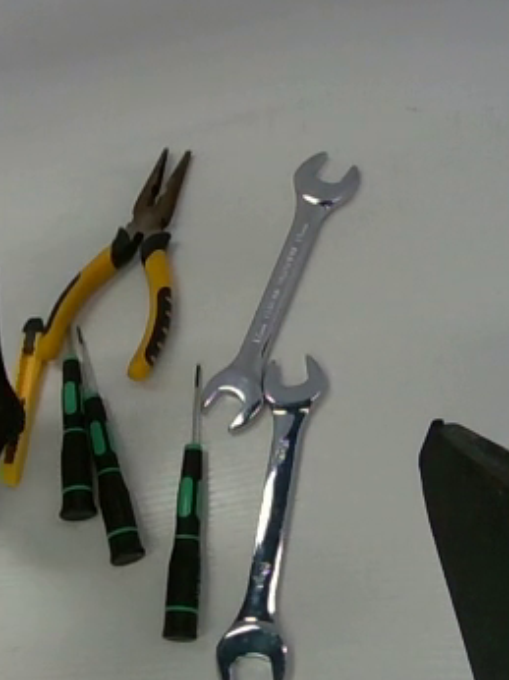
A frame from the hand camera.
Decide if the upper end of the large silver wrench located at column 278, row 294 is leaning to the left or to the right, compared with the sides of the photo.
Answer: To the right.
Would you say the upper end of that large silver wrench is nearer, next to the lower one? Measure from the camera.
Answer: No.
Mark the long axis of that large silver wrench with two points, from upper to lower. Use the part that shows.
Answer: column 334, row 157 and column 223, row 428
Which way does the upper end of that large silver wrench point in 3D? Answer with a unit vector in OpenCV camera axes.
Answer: (0.36, -0.86, 0.35)
